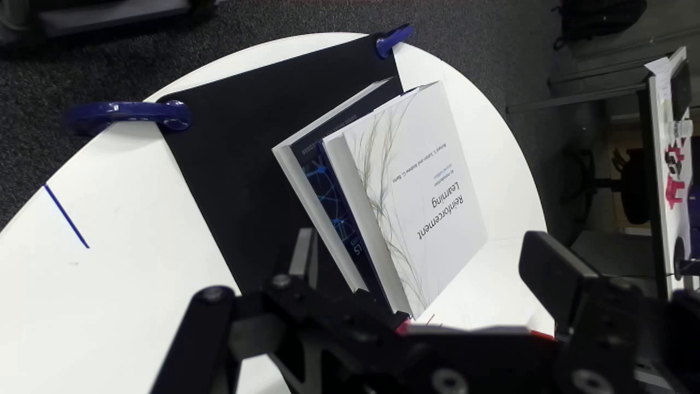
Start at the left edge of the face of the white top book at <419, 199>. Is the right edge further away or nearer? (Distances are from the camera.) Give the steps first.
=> Normal (right, down, forward): [0.64, -0.01, -0.76]
Result: Further away
